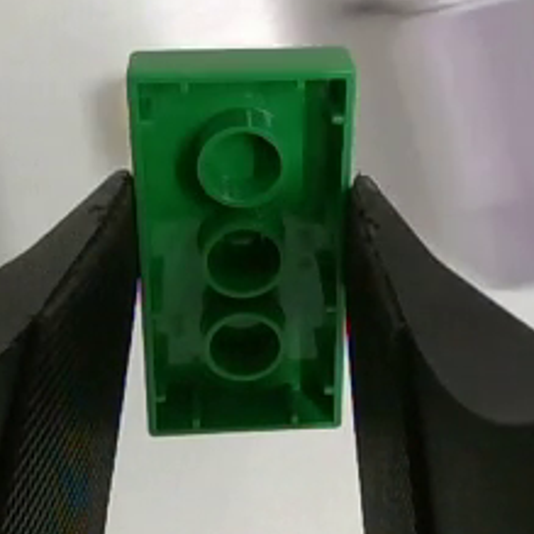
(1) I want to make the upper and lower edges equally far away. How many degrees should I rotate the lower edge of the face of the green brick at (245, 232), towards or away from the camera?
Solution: Turn it towards the camera by 30°
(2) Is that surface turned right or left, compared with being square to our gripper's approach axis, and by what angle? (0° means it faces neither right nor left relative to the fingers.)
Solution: Right by 8°
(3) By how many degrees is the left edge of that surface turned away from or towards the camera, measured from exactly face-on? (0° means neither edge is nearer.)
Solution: Towards the camera by 5°
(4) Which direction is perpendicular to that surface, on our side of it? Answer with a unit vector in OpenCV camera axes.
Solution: (0.10, 0.53, -0.84)
